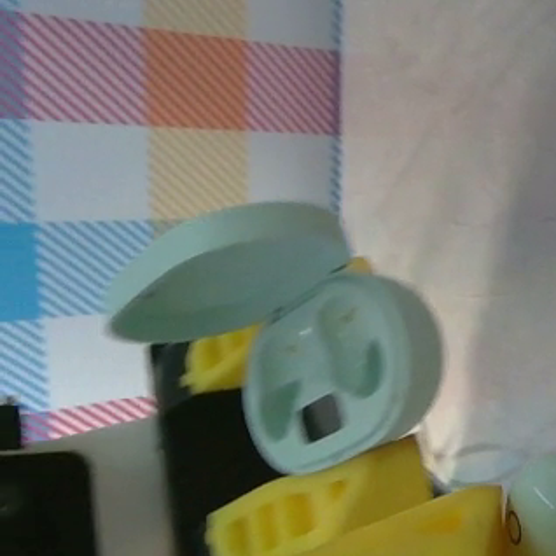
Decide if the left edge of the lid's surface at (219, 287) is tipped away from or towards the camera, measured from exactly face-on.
Towards the camera
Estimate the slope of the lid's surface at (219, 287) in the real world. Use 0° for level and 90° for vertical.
89°
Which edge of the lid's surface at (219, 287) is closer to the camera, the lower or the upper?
The upper edge
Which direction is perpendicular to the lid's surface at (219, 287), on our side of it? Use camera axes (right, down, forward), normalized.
[0.19, 0.91, -0.36]
